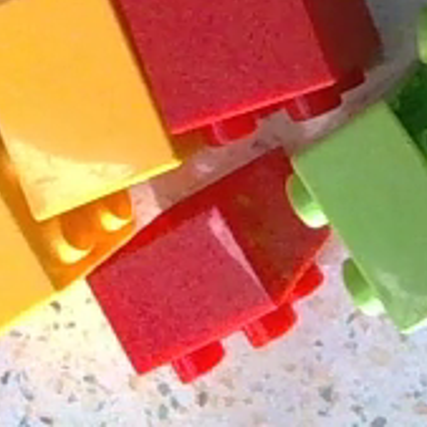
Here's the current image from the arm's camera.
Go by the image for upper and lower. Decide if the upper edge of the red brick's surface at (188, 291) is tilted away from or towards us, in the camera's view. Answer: towards us
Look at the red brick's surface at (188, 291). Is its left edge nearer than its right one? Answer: nope
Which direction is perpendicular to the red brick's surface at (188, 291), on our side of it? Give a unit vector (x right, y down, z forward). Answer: (-0.39, 0.34, -0.85)
